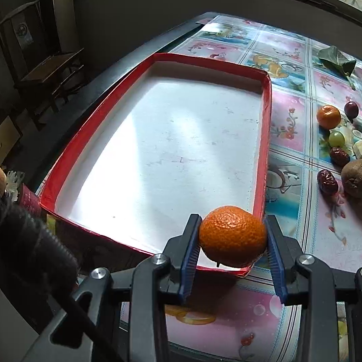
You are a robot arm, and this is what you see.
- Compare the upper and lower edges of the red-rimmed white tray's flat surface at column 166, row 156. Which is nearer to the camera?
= the lower edge
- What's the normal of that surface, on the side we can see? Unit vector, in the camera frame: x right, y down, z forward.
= [-0.06, -0.52, -0.85]
